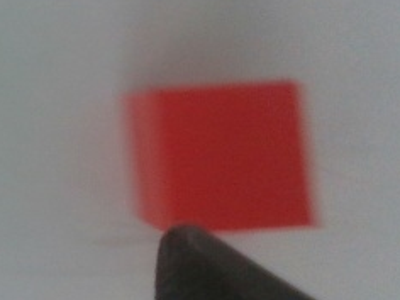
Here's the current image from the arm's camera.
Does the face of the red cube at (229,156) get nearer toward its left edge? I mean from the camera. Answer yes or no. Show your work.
Normal (right, down, forward): x=0.21, y=-0.01, z=-0.98
Result: yes
